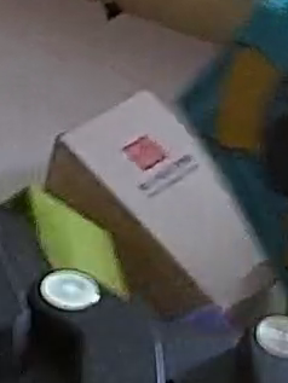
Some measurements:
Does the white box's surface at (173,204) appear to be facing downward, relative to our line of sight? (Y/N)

N

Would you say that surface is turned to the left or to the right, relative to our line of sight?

Right

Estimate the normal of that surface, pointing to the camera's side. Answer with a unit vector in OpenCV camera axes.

[0.33, -0.61, -0.72]

